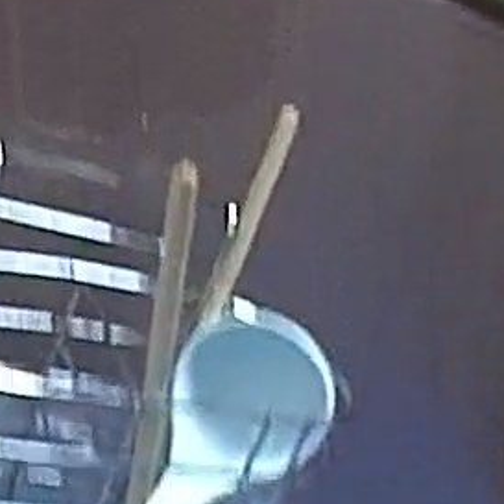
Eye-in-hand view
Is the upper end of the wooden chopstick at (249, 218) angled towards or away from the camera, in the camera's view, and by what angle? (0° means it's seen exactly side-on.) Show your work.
Ends: upper (294, 106); lower (204, 331)
Axis, lower to upper (right, down, forward): x=0.37, y=-0.92, z=-0.07
Result: Towards by 3 deg.
